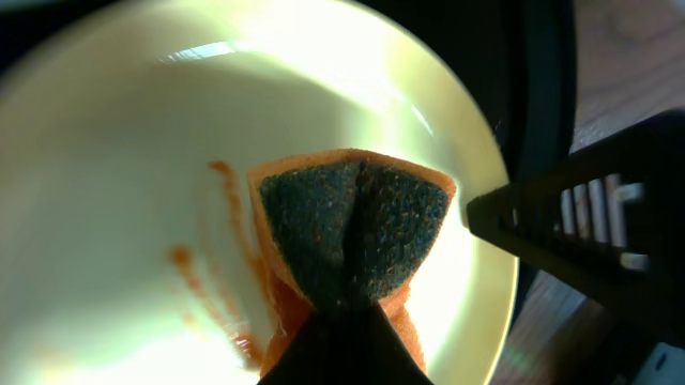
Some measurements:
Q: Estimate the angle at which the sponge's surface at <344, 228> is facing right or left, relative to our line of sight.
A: 3 degrees right
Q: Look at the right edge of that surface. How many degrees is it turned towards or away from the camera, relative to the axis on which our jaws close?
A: 3 degrees away
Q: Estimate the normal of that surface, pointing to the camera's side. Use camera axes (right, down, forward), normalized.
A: x=0.05, y=-0.12, z=-0.99
